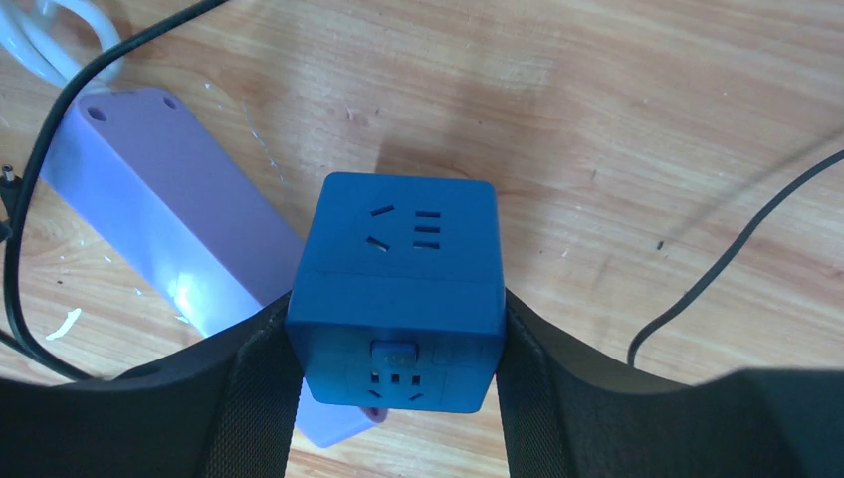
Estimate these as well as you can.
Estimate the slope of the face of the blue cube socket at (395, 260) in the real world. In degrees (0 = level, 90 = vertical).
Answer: 62 degrees
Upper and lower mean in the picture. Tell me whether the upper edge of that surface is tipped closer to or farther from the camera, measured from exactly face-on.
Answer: Farther from the camera
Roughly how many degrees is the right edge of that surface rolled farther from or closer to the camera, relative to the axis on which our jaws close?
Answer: Farther from the camera by 2 degrees
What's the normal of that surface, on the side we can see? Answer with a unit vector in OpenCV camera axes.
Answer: [0.05, -0.63, -0.77]
